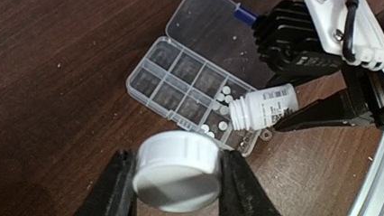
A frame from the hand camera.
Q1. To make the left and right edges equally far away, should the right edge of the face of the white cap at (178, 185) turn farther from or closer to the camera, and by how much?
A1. Turn it farther from the camera by 3°.

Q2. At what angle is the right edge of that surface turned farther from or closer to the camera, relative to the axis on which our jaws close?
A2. Closer by 2°.

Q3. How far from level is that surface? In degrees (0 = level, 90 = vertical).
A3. 58°.

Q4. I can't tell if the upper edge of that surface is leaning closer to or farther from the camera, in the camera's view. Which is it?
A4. Closer.

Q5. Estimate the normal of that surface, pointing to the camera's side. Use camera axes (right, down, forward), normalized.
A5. x=0.01, y=0.62, z=-0.78

